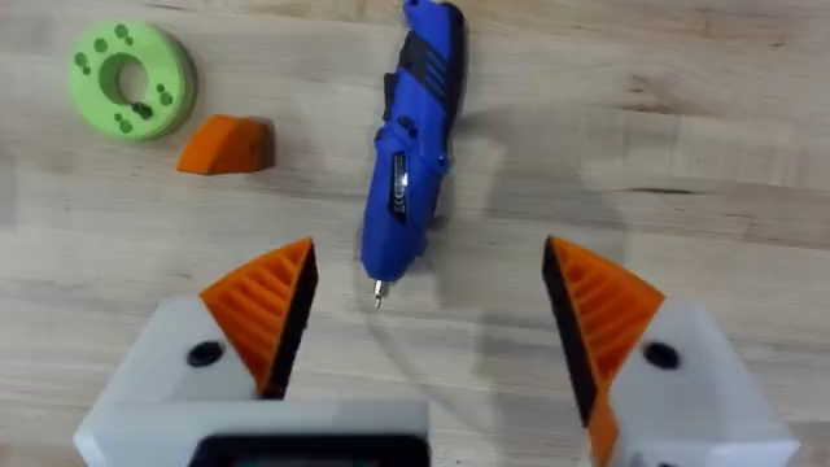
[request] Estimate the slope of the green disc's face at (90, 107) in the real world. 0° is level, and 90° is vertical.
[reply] 0°
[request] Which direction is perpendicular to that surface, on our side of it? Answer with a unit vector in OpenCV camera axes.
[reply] x=-0.05, y=0.15, z=-0.99
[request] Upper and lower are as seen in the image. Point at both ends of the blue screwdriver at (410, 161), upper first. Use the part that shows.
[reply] (447, 3) and (375, 306)
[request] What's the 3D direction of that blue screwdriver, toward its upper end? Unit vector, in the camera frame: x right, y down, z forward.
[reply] x=0.23, y=-0.97, z=-0.10
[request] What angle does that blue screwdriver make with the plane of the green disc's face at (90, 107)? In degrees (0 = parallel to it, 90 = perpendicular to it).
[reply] 3°
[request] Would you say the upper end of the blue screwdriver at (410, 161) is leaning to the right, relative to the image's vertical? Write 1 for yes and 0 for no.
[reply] 1
